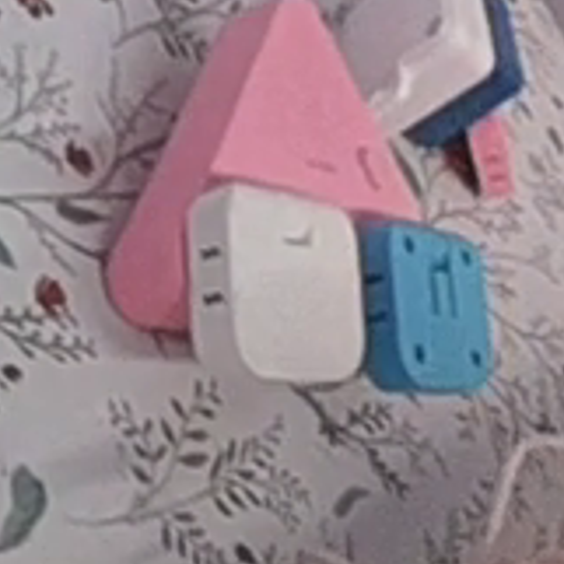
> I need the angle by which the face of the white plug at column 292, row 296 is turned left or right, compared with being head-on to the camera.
54° right
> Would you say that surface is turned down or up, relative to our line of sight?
Up
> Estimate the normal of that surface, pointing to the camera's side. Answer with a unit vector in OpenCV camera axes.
x=0.79, y=-0.18, z=-0.59
